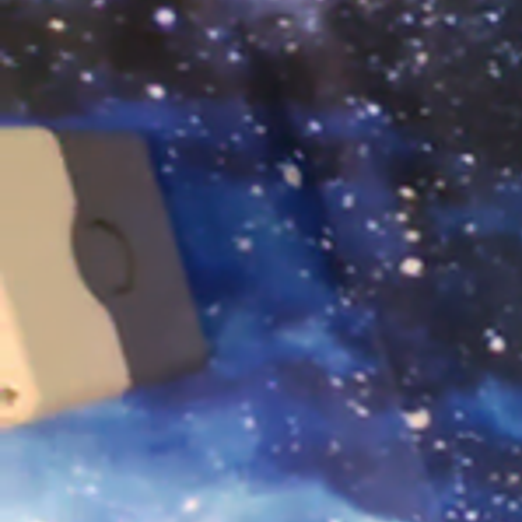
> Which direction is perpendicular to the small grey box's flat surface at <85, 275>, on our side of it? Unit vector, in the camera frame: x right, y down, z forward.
[0.87, -0.25, -0.43]
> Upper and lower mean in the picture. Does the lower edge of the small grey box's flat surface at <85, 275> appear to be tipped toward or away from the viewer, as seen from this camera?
Toward.
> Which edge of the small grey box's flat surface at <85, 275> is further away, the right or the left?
Right.
